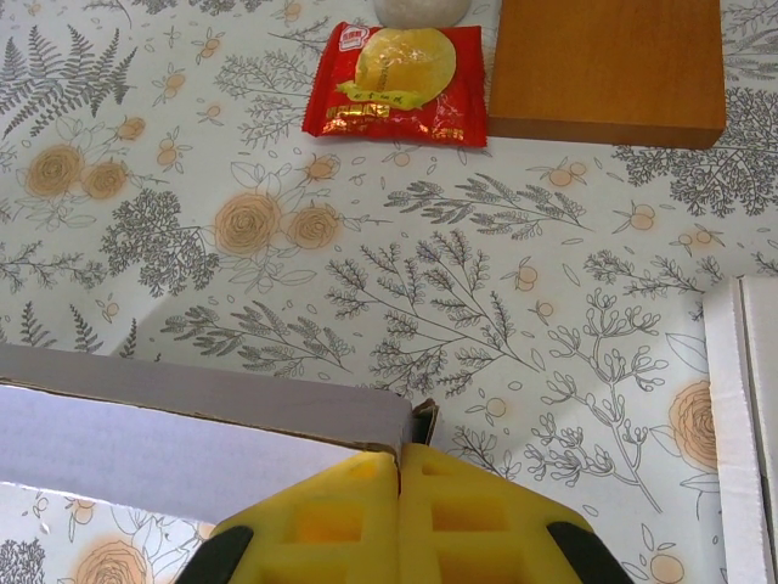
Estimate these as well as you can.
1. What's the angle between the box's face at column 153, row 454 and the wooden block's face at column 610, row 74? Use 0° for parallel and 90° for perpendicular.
29°.
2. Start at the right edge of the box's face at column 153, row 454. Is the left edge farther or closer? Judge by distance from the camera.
Farther.
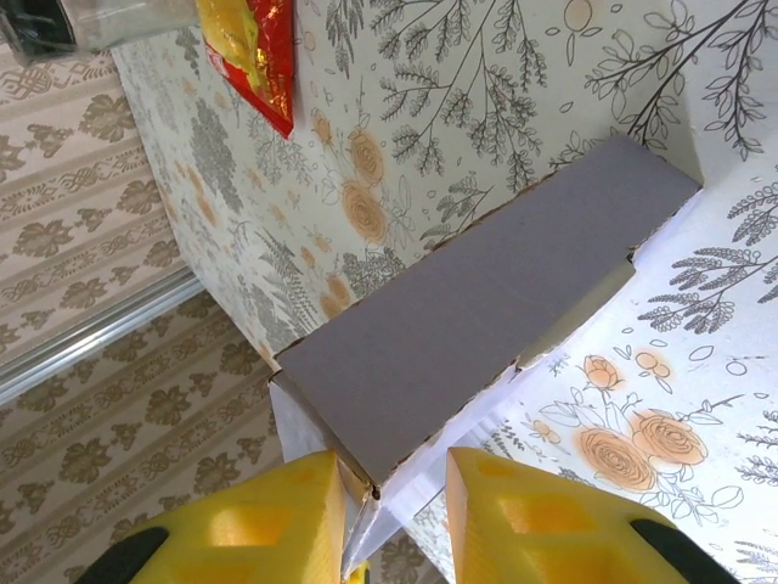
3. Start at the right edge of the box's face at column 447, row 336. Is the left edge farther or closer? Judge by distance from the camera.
Closer.
